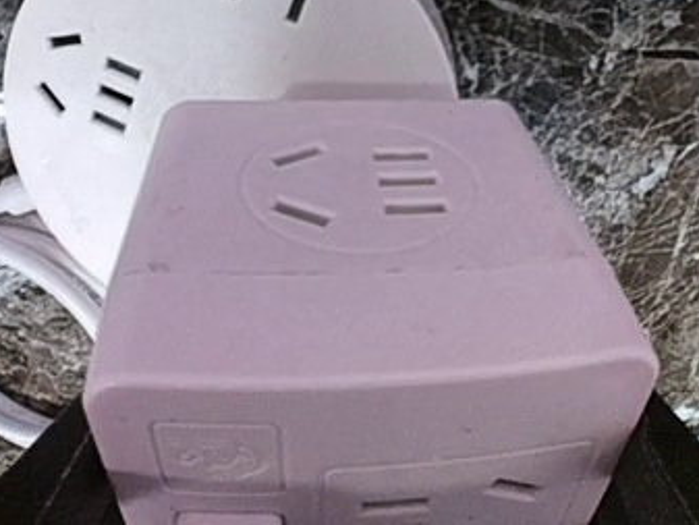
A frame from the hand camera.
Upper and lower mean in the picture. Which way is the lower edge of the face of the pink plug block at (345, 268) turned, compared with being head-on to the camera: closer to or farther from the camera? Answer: closer
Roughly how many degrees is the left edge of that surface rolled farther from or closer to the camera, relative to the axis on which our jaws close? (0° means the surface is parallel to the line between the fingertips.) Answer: 3 degrees closer
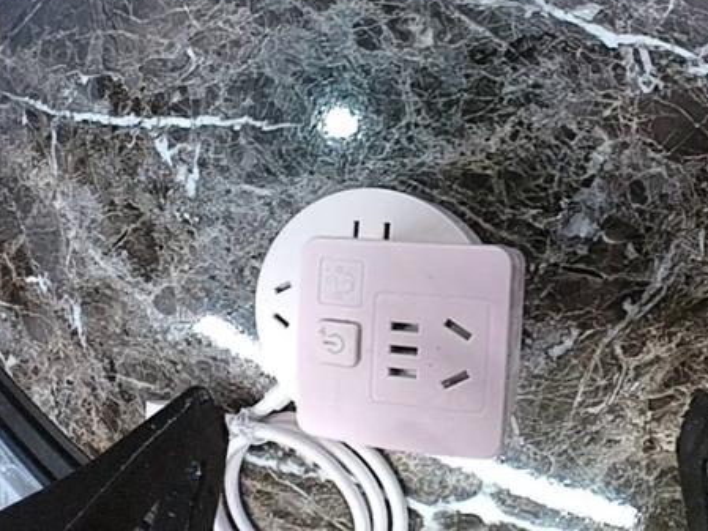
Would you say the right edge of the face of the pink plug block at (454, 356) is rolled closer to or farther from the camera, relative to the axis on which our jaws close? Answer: closer
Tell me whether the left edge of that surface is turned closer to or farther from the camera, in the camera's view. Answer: farther
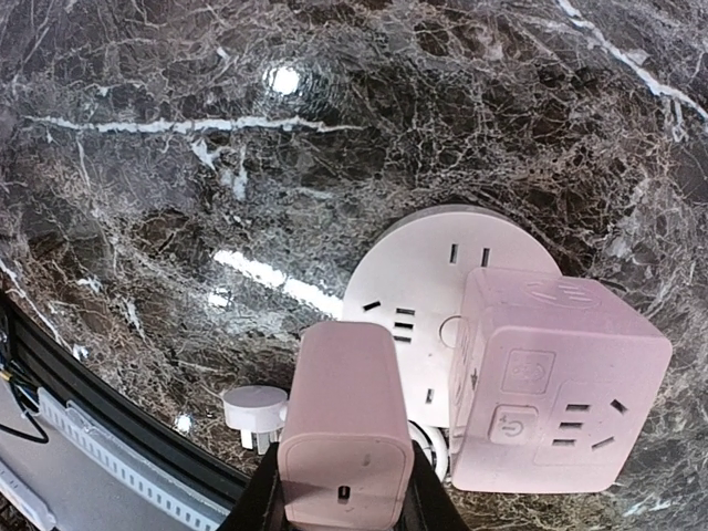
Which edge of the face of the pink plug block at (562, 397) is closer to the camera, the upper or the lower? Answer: upper
